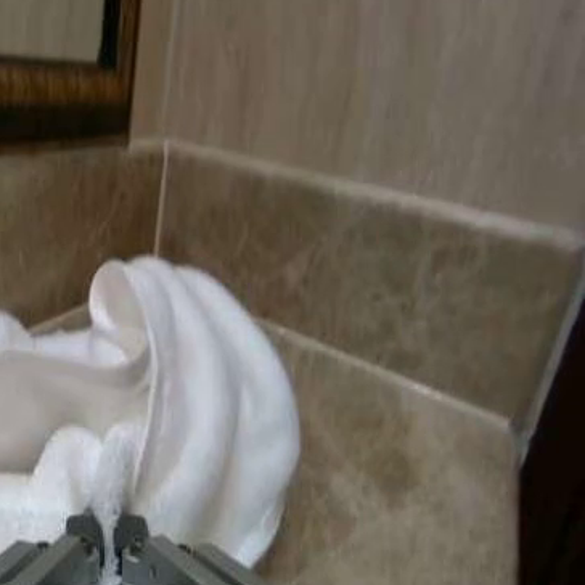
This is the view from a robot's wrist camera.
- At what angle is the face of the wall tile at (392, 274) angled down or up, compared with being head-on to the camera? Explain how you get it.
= Normal (right, down, forward): (-0.28, 0.12, -0.95)
Result: 6° down
